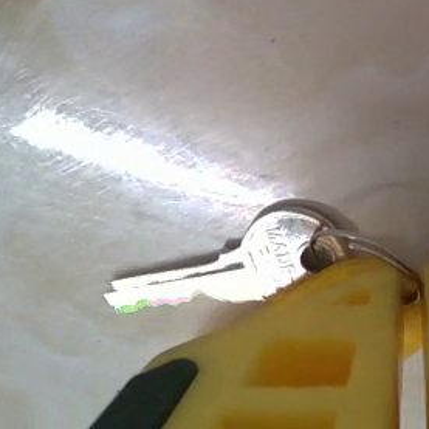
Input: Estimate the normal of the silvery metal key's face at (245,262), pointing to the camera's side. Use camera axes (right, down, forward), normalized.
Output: (-0.34, 0.51, -0.79)
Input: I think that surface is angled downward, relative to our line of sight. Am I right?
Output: Yep.
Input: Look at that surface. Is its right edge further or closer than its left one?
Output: Closer.
